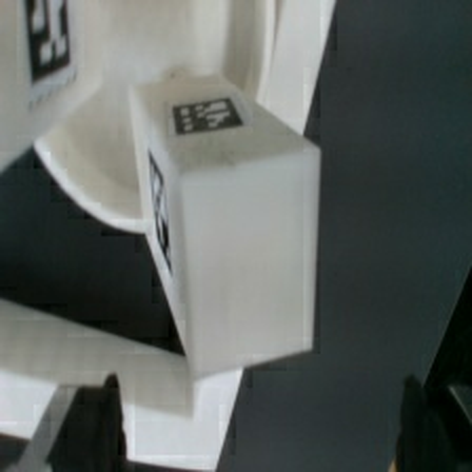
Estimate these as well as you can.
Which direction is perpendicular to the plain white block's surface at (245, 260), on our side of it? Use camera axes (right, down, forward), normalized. (0.19, 0.42, -0.89)
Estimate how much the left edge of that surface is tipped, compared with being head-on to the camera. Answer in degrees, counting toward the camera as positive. 14
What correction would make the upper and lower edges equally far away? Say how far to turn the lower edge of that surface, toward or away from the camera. Turn it toward the camera by 28 degrees.
